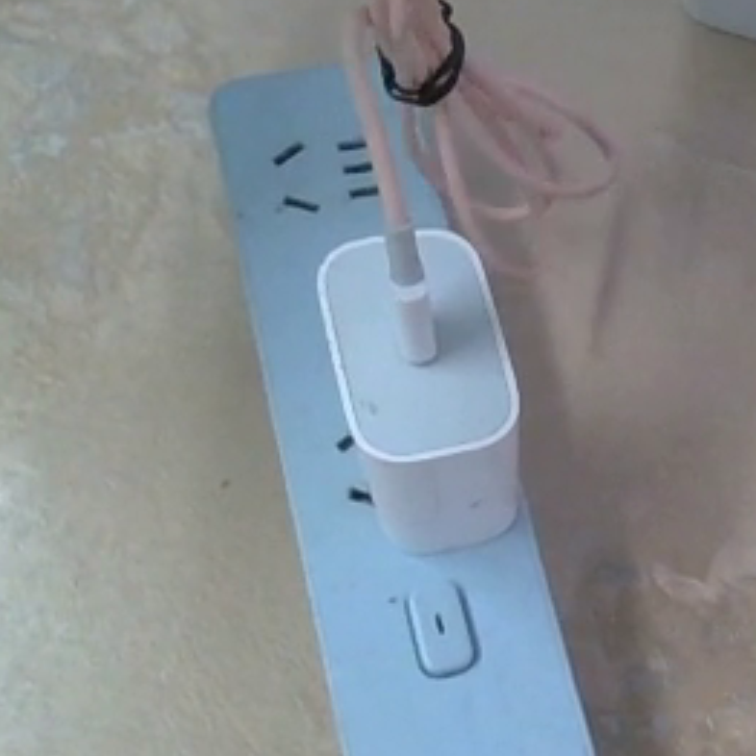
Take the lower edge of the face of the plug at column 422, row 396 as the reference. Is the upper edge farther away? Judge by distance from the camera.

Yep

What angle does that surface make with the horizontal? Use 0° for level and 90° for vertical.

1°

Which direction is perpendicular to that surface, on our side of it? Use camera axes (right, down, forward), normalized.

[-0.10, -0.48, -0.87]

